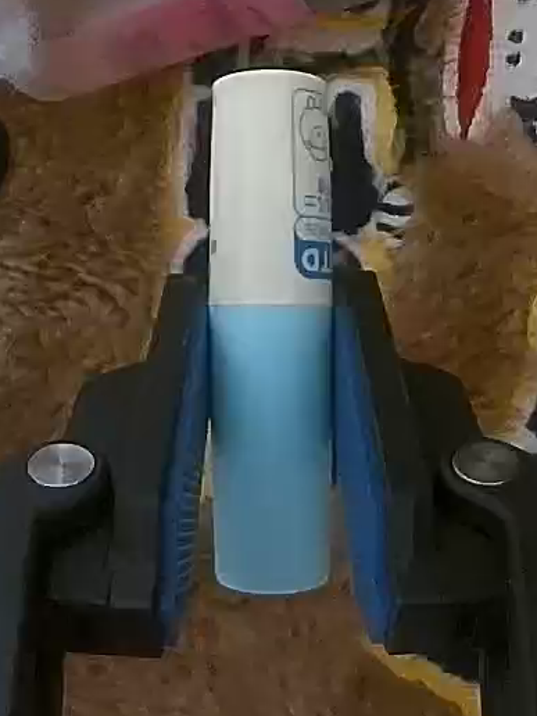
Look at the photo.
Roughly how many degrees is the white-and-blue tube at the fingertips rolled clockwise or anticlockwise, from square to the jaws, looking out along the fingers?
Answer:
2 deg anticlockwise
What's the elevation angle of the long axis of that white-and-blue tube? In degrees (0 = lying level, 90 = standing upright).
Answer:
4 deg
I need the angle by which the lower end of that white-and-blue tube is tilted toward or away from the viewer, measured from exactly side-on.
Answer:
4 deg toward the viewer
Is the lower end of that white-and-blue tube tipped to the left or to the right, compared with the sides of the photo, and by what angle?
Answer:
2 deg to the right
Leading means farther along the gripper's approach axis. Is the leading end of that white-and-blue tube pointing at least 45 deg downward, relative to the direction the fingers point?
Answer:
no
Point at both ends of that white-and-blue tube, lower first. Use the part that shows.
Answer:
278,596 and 263,68
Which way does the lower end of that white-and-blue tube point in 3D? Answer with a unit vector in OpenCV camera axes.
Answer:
x=0.03, y=1.00, z=-0.03
